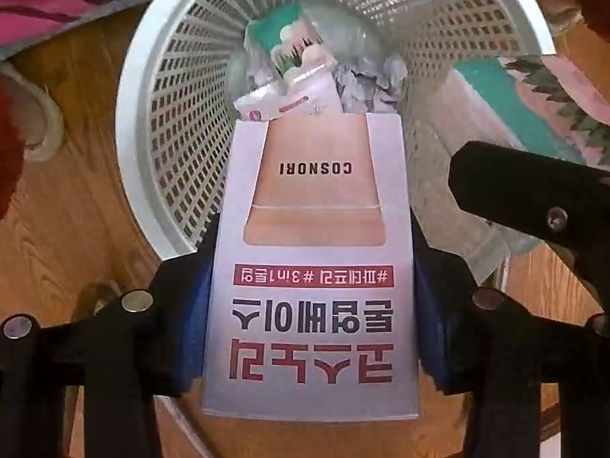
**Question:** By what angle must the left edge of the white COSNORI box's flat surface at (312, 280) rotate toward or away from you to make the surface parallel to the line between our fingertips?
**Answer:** turn it toward me by 5°

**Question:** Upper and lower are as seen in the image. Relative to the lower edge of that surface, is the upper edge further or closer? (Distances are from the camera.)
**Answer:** further

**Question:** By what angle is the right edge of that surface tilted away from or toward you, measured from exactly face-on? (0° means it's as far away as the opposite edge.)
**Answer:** toward by 4°

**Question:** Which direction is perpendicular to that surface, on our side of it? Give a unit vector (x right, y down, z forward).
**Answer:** [-0.09, -0.34, -0.94]

